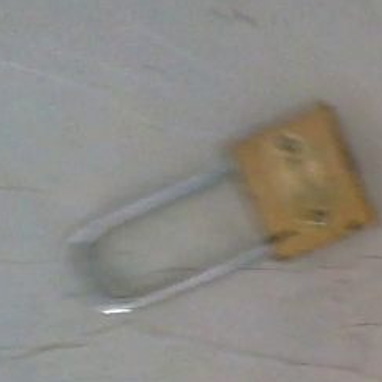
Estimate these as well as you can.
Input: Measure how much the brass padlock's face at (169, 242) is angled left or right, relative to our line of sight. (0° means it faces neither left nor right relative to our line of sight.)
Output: 18 deg left.
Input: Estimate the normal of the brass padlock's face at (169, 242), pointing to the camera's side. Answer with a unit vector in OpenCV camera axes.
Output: [-0.28, 0.01, -0.96]
